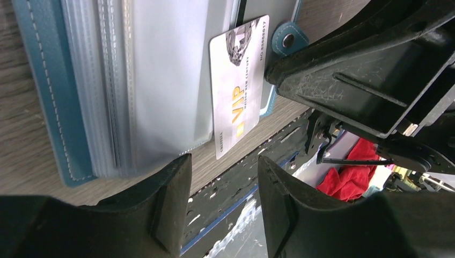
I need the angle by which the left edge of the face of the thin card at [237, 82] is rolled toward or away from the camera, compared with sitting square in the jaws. Toward by 49°.
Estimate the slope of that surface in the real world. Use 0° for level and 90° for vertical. 6°.
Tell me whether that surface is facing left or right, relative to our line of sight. Right.
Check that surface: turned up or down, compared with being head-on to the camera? Down.
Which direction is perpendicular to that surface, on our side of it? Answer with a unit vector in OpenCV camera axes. [0.76, 0.41, -0.50]
